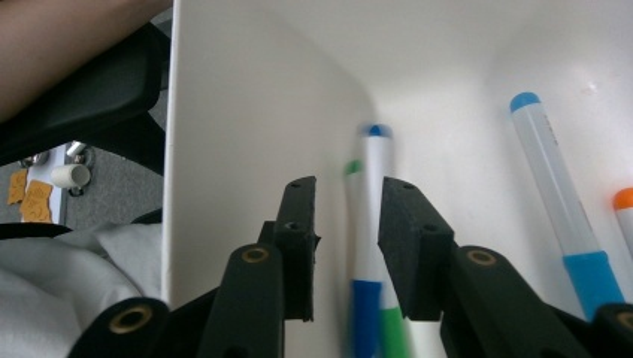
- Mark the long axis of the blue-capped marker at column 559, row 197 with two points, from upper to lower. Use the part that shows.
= column 520, row 94 and column 607, row 318
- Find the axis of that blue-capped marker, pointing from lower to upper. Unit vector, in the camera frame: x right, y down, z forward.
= [-0.12, -0.94, 0.32]
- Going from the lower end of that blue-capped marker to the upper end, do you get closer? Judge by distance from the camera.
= no
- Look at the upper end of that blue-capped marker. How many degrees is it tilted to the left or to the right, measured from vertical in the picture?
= 21 degrees left
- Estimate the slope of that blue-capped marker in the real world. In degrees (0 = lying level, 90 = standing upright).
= 4 degrees
